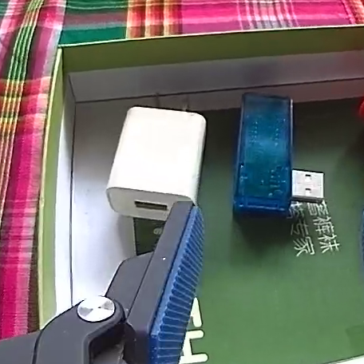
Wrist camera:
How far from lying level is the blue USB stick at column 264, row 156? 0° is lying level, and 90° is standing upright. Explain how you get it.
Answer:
Ends: upper column 268, row 94; lower column 260, row 218
Axis, lower to upper (right, down, forward): (0.15, -0.87, 0.47)
Up: (-0.03, -0.53, -0.85)
Result: 3°
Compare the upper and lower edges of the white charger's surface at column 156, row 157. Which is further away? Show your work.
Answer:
Normal (right, down, forward): (-0.03, -0.56, -0.83)
Result: upper
